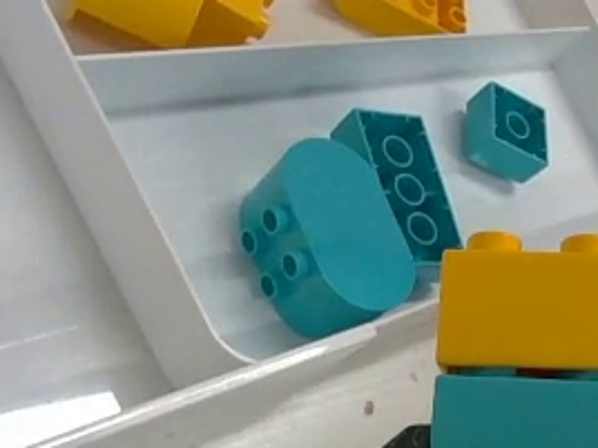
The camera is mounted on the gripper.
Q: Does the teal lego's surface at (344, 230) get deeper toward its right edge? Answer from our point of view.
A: Yes
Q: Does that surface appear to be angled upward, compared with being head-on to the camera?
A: Yes
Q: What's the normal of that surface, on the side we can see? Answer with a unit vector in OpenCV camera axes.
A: x=0.45, y=-0.45, z=-0.77
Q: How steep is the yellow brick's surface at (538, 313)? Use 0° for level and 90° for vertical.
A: 43°
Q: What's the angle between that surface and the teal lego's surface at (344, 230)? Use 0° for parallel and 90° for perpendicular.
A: 43°
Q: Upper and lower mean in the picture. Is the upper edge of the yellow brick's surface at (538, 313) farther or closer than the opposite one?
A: Farther
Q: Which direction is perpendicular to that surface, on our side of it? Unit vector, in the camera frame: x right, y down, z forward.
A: x=-0.26, y=-0.34, z=-0.90
